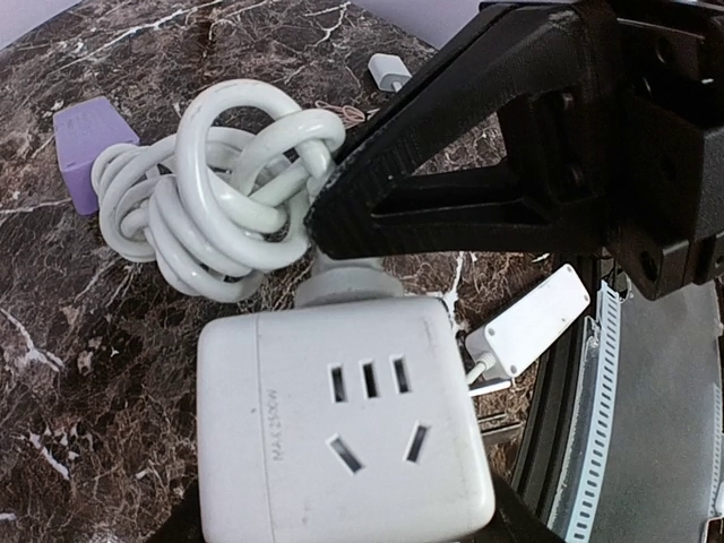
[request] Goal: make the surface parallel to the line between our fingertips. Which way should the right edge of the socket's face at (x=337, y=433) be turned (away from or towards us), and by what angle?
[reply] turn it 3 degrees towards us
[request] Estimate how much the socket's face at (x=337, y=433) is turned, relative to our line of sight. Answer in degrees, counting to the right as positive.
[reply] 0
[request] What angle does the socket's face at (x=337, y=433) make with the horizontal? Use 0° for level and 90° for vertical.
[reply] 18 degrees
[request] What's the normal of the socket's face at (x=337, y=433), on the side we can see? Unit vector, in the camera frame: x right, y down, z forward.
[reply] (0.05, -0.51, -0.86)
